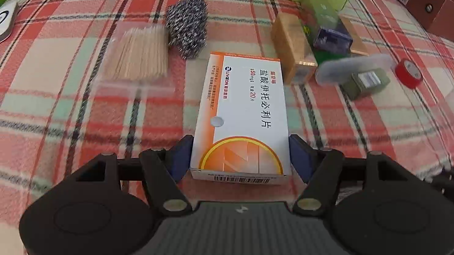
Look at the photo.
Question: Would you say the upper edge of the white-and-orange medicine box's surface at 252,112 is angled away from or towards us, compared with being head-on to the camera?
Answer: Away.

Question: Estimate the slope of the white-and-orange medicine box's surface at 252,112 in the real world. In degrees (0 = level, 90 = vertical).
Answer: 5 deg.

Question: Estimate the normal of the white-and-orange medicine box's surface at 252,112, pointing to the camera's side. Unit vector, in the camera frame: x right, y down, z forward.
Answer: x=0.04, y=-0.48, z=-0.88

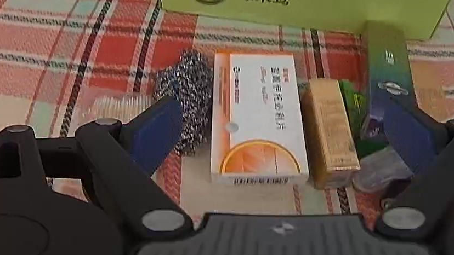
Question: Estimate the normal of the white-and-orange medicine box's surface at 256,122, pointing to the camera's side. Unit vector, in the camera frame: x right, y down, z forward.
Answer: x=0.03, y=-0.53, z=-0.85

